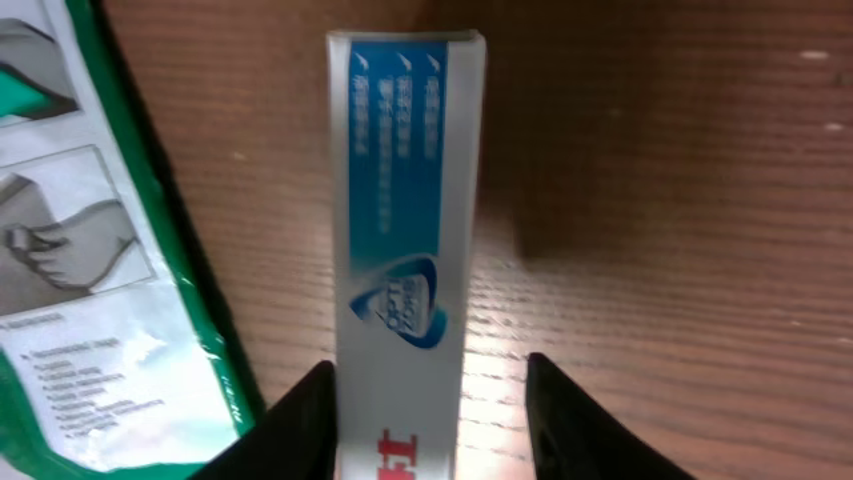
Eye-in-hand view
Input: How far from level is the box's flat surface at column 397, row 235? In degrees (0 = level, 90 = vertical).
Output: 3°
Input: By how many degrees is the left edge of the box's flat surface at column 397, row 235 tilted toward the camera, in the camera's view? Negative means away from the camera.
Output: -7
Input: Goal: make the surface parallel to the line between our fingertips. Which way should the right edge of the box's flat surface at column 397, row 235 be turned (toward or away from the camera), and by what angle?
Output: Turn it away from the camera by 3°
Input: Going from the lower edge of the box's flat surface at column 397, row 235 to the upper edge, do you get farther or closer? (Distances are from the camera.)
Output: Closer
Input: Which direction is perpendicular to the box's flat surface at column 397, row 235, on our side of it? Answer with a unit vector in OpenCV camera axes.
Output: (-0.05, 0.29, -0.95)
